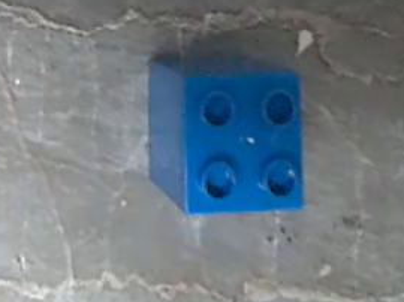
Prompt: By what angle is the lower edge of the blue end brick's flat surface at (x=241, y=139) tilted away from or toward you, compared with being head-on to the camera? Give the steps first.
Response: Normal (right, down, forward): (0.26, 0.13, -0.96)
Result: Away by 7°

